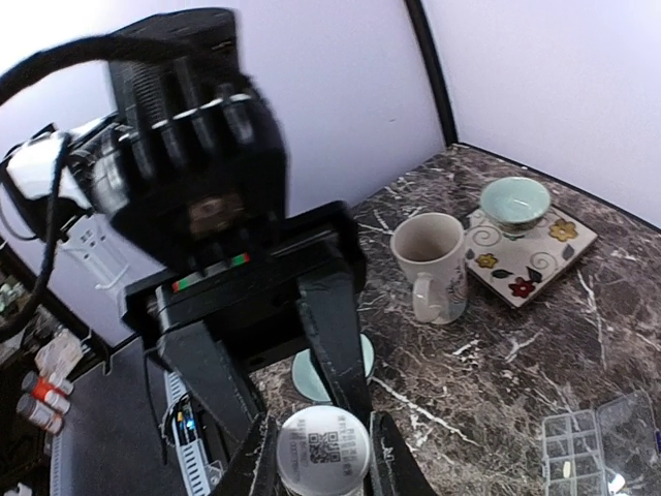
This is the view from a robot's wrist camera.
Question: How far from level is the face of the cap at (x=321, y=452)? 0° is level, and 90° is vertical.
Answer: 21 deg

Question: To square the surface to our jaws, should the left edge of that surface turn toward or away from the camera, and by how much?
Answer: Turn it toward the camera by 3 deg

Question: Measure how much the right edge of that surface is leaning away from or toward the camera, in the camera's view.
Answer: Toward the camera by 4 deg

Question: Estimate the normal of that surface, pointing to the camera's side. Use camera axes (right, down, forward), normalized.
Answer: (-0.04, -0.62, -0.78)

